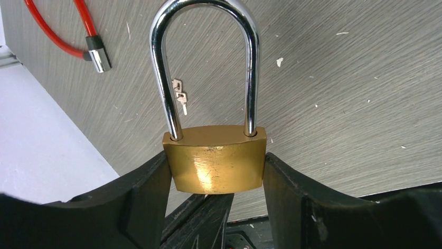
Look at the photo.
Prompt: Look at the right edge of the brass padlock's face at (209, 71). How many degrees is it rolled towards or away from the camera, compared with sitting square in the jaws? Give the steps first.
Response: Normal (right, down, forward): x=-0.52, y=0.47, z=-0.71
Line between the fingertips: x=1.00, y=0.00, z=0.00
Result: 31 deg towards the camera

